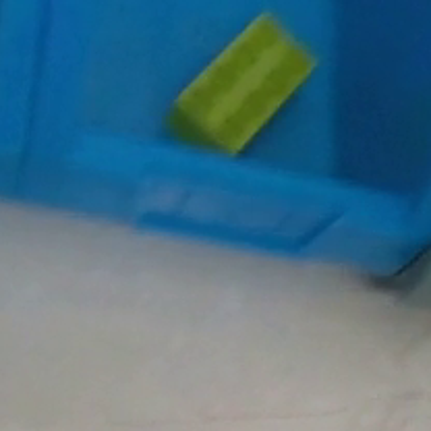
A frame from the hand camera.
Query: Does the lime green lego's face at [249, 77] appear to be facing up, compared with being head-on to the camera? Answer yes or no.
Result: Yes
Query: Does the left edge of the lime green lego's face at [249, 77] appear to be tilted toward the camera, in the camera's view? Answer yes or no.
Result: Yes
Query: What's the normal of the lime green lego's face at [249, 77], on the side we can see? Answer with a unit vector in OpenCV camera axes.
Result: [0.37, -0.43, -0.82]
